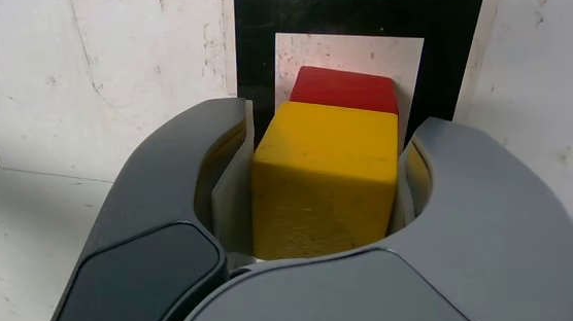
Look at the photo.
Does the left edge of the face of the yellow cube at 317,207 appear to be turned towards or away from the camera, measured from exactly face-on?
Away
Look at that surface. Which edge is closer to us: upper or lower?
Upper
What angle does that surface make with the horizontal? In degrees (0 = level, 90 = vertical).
7°
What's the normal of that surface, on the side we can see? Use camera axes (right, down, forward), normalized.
x=-0.21, y=0.42, z=-0.89
